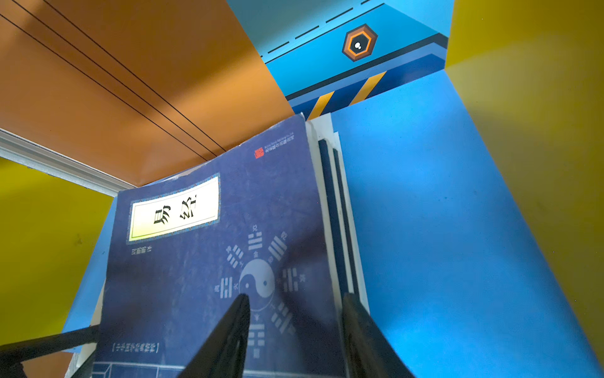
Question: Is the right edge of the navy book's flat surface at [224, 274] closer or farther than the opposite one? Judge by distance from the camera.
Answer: closer

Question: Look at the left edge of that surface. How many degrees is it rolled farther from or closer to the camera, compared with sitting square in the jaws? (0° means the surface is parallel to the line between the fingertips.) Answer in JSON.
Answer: {"direction": "farther", "degrees": 28}

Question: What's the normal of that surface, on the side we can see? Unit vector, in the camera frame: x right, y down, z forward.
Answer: x=-0.43, y=-0.29, z=-0.85

